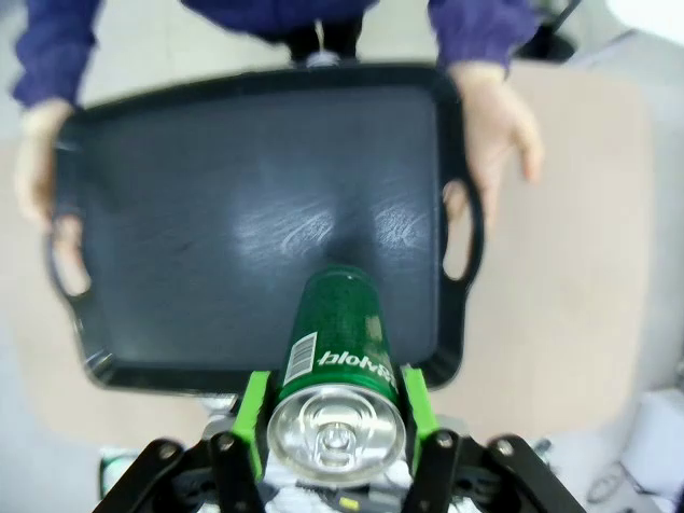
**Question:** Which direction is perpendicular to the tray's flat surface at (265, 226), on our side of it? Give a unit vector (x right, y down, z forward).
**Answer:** (-0.02, 0.15, -0.99)

